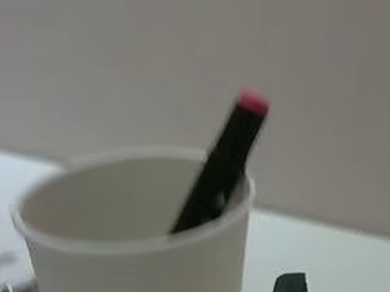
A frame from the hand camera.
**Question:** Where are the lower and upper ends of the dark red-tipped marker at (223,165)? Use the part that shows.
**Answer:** (186,238) and (259,96)

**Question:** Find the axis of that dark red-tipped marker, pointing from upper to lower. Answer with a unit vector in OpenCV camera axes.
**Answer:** [-0.43, 0.89, 0.16]

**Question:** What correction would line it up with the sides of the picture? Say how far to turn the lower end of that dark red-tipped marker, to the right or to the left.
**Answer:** Turn it to the right by 27 degrees

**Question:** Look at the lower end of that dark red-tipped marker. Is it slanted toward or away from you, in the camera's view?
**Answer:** Away from me

